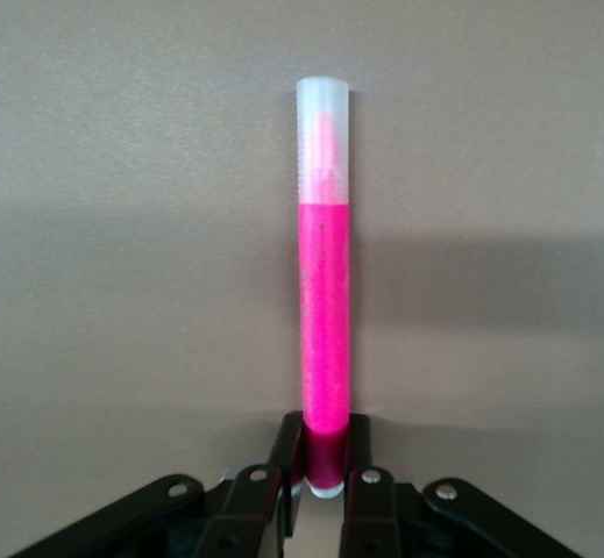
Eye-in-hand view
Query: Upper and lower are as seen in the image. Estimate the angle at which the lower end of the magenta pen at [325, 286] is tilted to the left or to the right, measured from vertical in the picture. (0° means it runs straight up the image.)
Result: right by 1°
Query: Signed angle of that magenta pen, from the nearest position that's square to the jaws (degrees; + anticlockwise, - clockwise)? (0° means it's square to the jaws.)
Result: 0
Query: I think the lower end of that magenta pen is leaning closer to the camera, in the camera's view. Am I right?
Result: no
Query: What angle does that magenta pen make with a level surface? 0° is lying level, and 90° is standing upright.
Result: 3°
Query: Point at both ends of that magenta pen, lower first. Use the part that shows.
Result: [329, 496] and [321, 77]
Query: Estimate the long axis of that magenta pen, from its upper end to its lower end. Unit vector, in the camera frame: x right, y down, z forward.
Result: [0.03, 0.99, 0.14]
